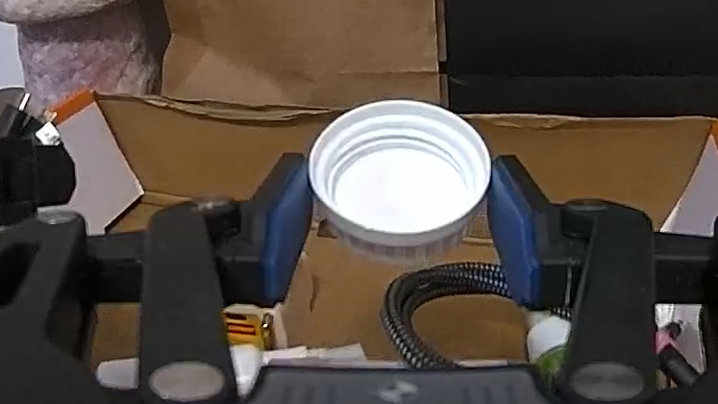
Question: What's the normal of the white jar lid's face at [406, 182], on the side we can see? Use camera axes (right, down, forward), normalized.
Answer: x=-0.02, y=-0.59, z=-0.81

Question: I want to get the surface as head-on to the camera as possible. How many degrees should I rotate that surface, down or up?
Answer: Turn it 37° down.

